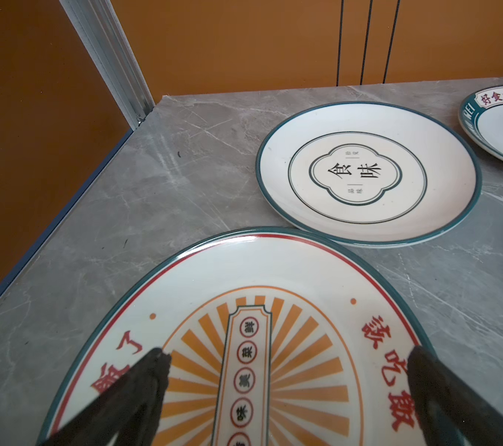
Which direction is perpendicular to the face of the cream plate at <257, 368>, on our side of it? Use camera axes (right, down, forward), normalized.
x=-0.19, y=-0.64, z=-0.75
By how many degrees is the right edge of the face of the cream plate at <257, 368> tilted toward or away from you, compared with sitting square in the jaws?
toward by 5 degrees
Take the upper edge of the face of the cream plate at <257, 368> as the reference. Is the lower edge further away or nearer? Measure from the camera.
nearer
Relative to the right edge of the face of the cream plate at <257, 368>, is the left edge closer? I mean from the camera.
no
